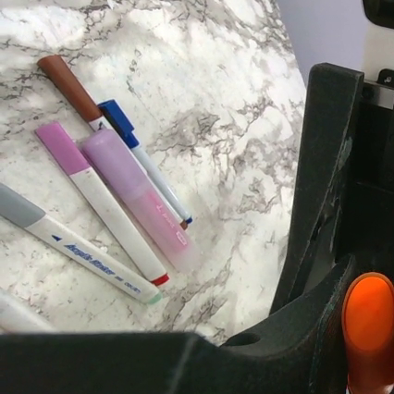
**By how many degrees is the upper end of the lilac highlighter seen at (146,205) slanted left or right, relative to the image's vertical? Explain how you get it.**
Ends: upper (93,132); lower (193,269)
Result: 36 deg left

